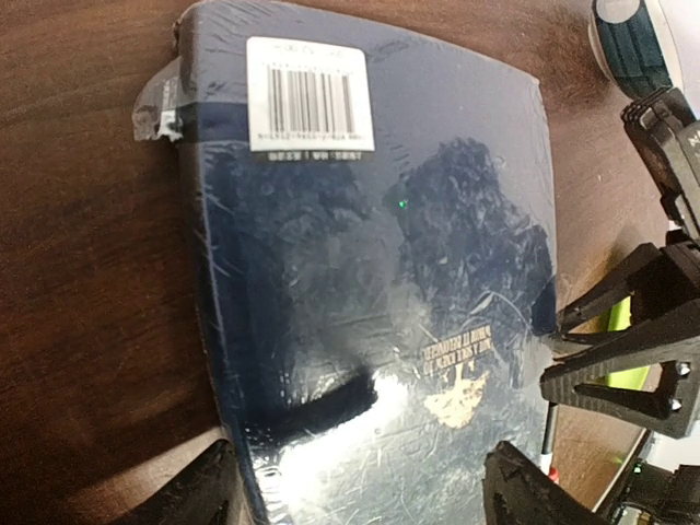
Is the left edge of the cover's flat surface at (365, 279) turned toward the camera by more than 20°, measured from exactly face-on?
Yes

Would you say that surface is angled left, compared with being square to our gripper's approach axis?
No

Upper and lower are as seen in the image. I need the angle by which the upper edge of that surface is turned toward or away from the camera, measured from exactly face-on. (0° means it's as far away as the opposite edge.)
Toward the camera by 6°

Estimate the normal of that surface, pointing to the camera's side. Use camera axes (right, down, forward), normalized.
(0.49, 0.04, -0.87)

